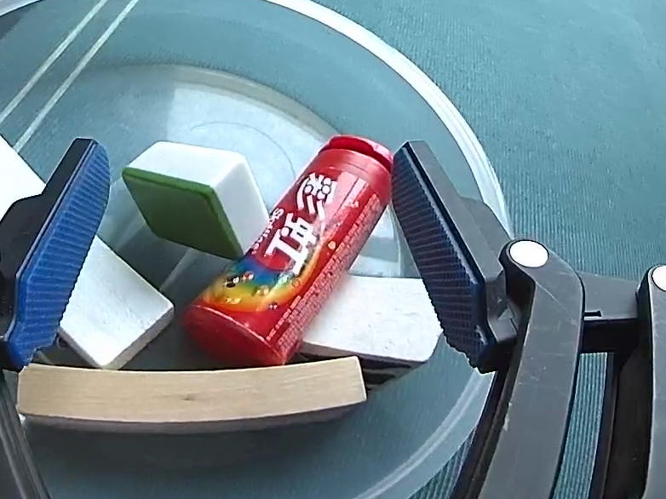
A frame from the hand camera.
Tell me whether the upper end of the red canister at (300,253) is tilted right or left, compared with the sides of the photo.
right
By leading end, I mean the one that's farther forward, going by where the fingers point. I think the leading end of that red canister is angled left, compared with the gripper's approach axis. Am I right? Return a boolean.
false
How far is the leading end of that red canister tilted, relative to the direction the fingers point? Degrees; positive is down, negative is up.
-15
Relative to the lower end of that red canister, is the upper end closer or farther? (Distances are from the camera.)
farther
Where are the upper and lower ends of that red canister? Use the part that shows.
(372,140) and (221,361)
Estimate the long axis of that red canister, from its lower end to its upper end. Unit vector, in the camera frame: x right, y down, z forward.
[0.43, -0.72, 0.54]
